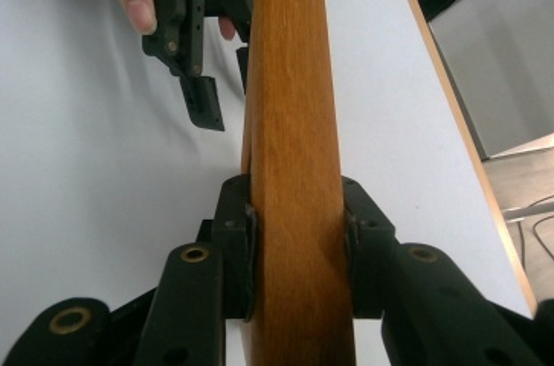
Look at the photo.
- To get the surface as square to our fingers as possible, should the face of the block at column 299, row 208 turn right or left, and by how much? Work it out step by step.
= Normal (right, down, forward): x=0.19, y=-0.25, z=-0.95
Fingers: x=-0.05, y=-0.31, z=0.95
Result: turn it left by 9°
